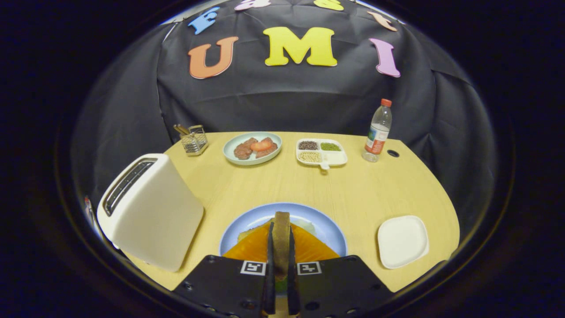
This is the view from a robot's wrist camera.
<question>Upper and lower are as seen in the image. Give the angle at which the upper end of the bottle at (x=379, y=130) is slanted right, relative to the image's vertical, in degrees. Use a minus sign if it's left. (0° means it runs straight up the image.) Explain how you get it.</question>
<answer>Ends: upper (x=386, y=99); lower (x=368, y=160)
Result: 16</answer>
